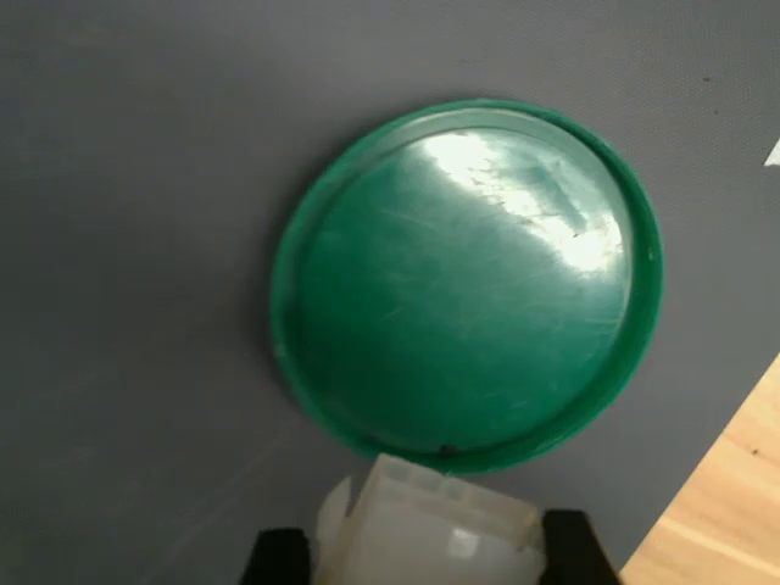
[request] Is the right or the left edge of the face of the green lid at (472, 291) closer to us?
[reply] the left edge
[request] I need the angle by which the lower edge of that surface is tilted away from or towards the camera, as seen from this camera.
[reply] 18° away from the camera
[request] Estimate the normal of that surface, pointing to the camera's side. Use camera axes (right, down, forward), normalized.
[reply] (0.10, 0.30, -0.95)
